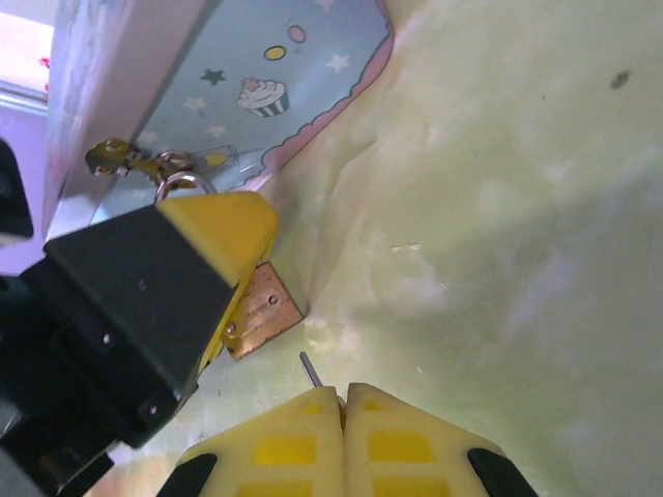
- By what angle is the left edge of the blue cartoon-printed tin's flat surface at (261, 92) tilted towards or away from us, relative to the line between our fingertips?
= towards us by 10°
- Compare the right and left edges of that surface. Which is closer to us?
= the left edge
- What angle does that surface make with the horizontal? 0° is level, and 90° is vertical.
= 89°
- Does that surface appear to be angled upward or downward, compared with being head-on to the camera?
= downward
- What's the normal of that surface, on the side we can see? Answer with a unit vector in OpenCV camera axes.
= [0.19, 0.94, -0.30]
